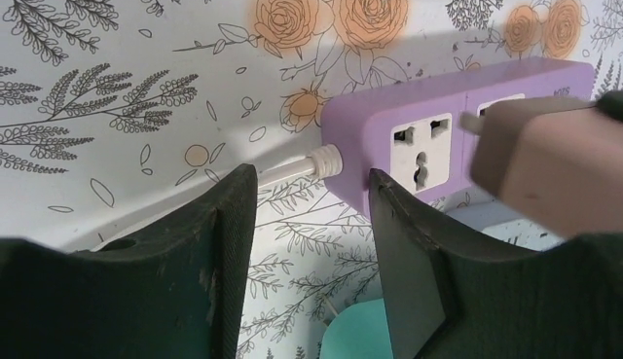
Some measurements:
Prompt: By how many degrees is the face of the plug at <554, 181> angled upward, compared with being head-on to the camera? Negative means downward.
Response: -14

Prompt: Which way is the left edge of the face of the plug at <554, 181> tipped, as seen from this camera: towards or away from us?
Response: Away.

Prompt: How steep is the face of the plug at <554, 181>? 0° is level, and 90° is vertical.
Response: 87 deg.

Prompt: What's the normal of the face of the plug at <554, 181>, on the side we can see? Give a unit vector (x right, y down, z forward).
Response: [-0.86, 0.20, -0.47]

